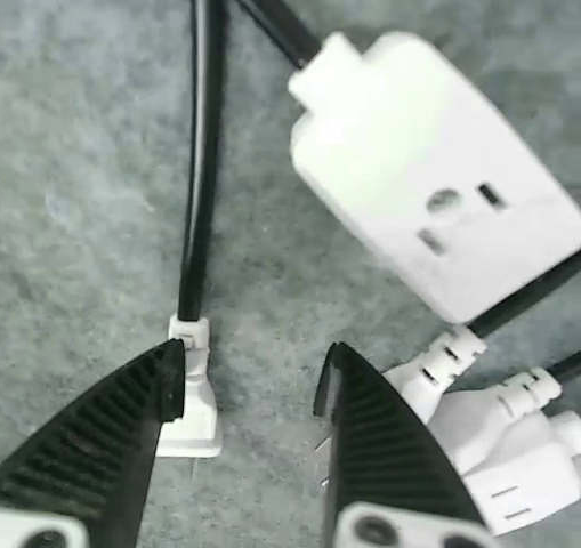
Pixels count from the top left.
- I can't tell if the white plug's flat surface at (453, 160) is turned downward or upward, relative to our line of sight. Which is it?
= down
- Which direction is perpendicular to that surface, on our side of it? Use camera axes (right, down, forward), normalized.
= x=0.07, y=0.47, z=-0.88
